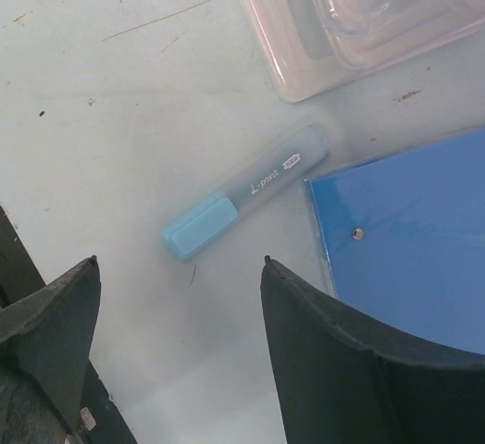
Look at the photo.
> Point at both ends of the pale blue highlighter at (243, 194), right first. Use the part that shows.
(325, 135) and (167, 248)
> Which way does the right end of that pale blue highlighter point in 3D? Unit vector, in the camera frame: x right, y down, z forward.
[0.76, -0.56, 0.33]
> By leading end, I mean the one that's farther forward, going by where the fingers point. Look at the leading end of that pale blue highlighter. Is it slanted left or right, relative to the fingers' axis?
Right
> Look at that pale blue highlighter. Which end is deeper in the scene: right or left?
Right
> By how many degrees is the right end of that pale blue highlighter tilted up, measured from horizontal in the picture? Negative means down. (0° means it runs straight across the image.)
36
